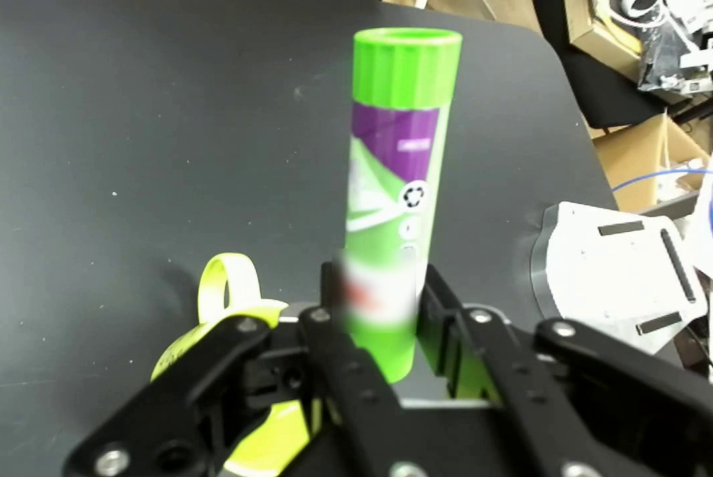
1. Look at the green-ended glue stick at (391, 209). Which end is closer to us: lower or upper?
upper
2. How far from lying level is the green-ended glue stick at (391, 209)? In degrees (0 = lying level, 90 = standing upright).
40 degrees
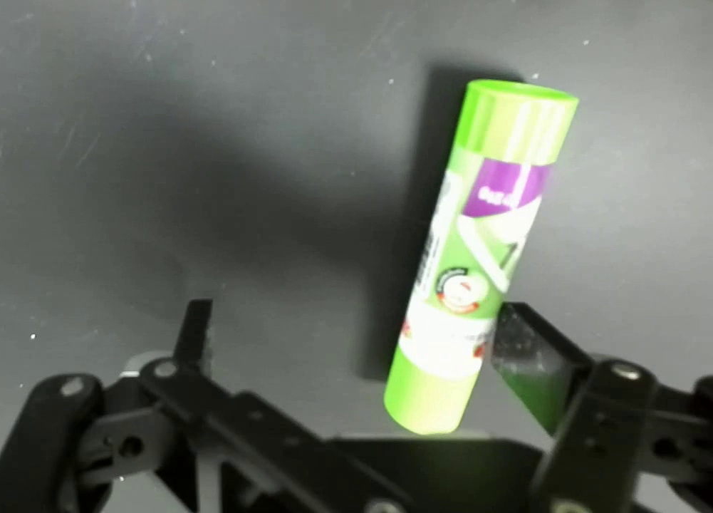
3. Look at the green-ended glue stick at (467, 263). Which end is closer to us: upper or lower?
upper
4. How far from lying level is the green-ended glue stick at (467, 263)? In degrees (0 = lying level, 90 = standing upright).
1 degree
